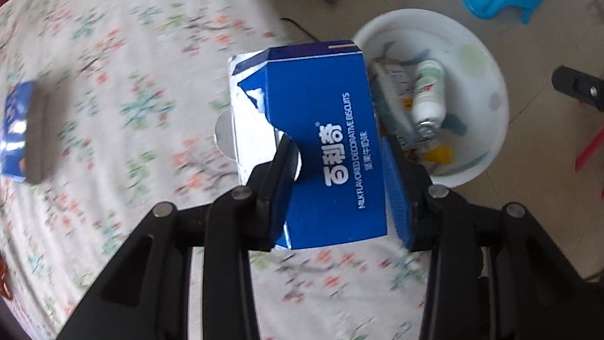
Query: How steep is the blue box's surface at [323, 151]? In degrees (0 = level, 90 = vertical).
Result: 16 deg
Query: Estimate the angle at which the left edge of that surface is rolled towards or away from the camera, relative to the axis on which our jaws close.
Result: Towards by 6 deg
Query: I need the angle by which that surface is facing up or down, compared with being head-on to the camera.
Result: Down by 6 deg
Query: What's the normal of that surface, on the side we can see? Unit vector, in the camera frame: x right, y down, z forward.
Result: [-0.02, 0.18, -0.98]
